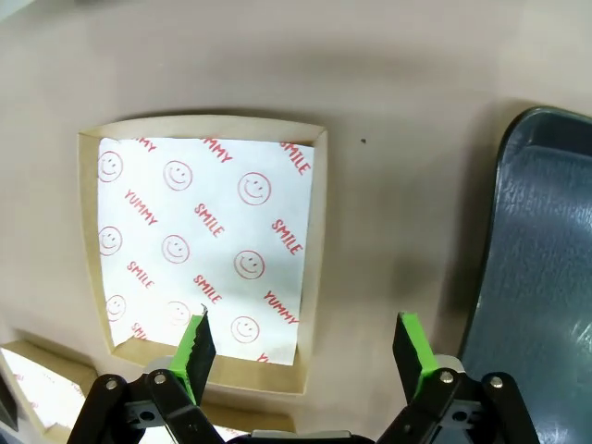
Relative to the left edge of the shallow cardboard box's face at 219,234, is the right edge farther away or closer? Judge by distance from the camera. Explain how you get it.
Normal (right, down, forward): x=-0.10, y=0.25, z=-0.96
Result: Closer.
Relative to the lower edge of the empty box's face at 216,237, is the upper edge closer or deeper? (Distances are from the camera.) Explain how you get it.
Normal (right, down, forward): x=-0.10, y=0.26, z=-0.96
Result: Closer.
